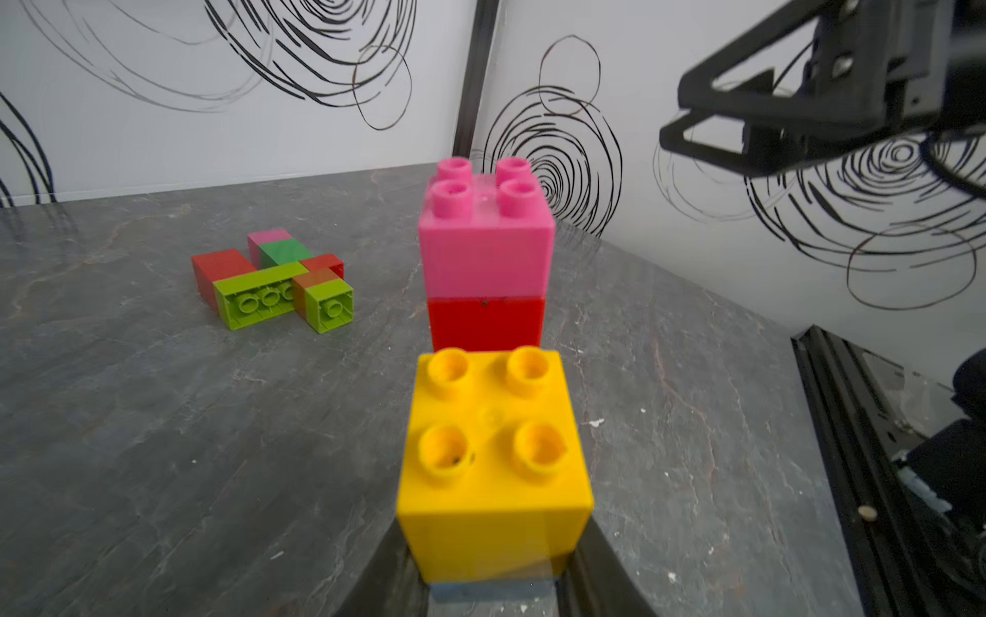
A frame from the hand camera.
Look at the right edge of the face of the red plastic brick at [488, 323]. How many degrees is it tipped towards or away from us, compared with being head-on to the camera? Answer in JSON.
{"direction": "towards", "degrees": 6}
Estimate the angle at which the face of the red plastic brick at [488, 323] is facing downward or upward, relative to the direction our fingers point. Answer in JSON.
{"direction": "down", "degrees": 10}
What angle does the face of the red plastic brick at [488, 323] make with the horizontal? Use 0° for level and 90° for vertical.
87°
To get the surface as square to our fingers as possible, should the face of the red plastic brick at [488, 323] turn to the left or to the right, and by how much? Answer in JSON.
{"turn": "right", "degrees": 5}
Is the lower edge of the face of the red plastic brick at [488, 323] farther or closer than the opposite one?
farther
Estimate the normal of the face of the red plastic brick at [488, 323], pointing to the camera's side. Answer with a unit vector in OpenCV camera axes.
(-0.07, 0.59, -0.80)
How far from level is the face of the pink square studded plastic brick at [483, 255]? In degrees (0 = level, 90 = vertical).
86°
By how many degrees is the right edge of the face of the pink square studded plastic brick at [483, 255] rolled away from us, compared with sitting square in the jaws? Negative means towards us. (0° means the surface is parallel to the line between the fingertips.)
-3
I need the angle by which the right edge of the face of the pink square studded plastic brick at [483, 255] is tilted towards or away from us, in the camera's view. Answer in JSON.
{"direction": "towards", "degrees": 4}
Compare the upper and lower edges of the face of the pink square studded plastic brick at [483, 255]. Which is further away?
lower
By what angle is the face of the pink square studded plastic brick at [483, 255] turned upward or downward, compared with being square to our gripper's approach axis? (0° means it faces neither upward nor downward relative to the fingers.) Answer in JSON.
{"direction": "down", "degrees": 11}
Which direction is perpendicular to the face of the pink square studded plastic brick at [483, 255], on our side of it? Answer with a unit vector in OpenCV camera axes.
(-0.04, 0.61, -0.79)
